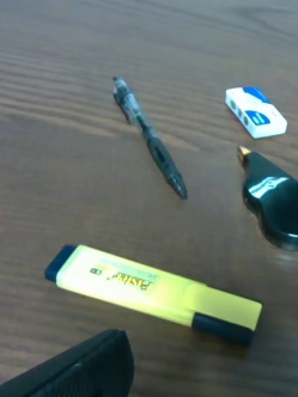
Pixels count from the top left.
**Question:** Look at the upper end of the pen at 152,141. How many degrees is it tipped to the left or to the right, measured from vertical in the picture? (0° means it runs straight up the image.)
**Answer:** 32° to the left.

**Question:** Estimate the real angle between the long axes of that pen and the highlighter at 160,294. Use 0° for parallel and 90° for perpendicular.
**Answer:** 41°.

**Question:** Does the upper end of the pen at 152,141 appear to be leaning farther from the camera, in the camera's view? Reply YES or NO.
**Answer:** YES

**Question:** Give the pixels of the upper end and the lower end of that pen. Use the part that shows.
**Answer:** 113,78 and 187,198

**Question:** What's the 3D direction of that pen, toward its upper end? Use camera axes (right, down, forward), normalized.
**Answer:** (-0.35, -0.68, 0.64)

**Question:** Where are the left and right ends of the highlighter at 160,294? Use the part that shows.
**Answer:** 51,259 and 256,325

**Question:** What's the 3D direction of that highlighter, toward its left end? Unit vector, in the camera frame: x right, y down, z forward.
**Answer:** (-0.88, -0.29, 0.38)

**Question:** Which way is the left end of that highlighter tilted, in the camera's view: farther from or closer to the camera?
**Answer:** Farther from the camera.

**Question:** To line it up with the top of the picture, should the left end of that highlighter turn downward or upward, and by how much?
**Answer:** Turn it 18° downward.

